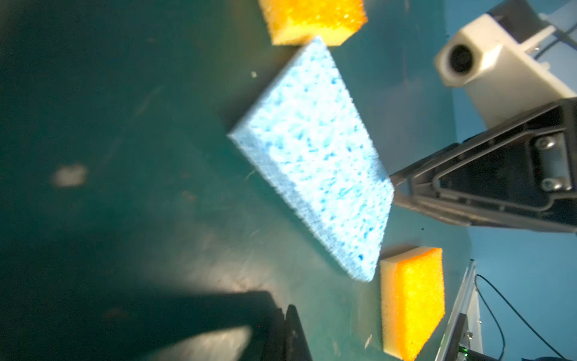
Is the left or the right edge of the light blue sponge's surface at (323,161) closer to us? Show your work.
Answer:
Normal (right, down, forward): x=0.66, y=-0.10, z=-0.75
Result: Left.
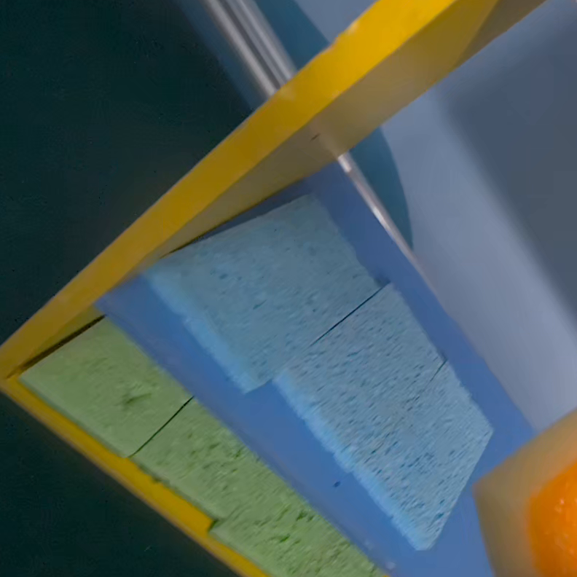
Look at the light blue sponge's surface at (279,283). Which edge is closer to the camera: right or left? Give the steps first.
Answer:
Normal (right, down, forward): x=0.54, y=-0.35, z=-0.77
Result: Left.
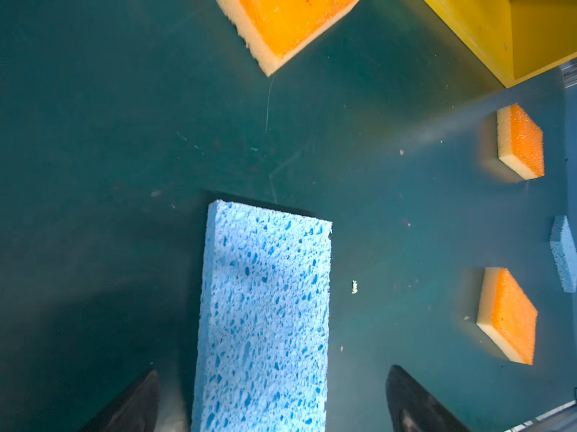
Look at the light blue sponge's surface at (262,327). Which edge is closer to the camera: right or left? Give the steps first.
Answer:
Normal (right, down, forward): x=0.56, y=-0.14, z=-0.82
Result: Left.
